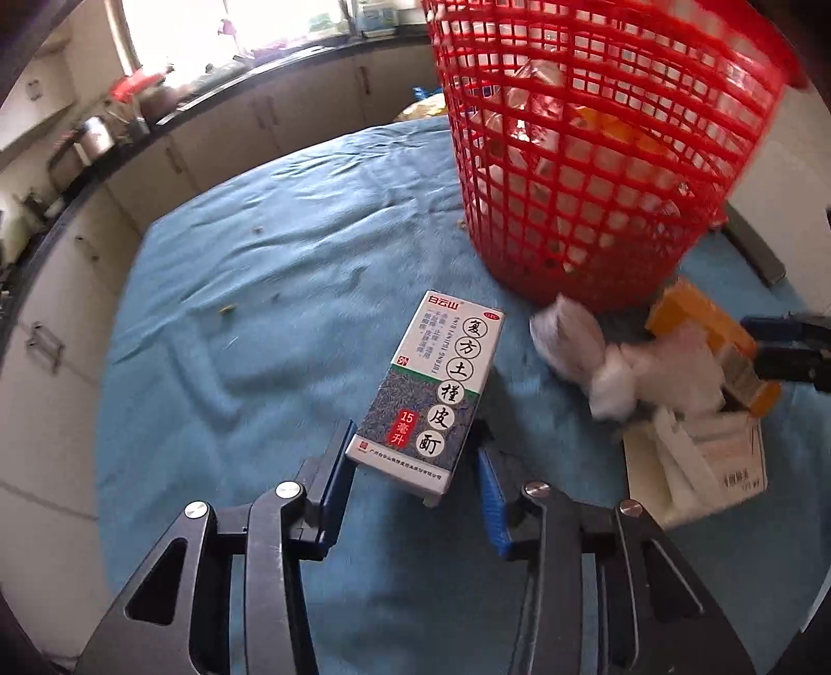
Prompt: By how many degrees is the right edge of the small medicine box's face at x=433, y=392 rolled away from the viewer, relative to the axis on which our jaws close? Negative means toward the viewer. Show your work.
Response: Normal (right, down, forward): x=-0.07, y=-0.59, z=-0.80
Line between the fingertips: x=1.00, y=0.01, z=0.02
Result: -5

